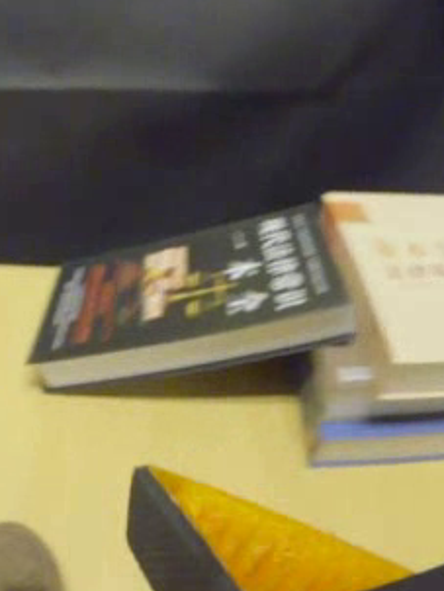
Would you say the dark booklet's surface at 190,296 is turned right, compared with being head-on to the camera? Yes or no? no
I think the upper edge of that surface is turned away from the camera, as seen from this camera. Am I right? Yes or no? yes
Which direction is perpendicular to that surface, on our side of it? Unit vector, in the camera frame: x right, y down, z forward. x=-0.26, y=-0.75, z=-0.61
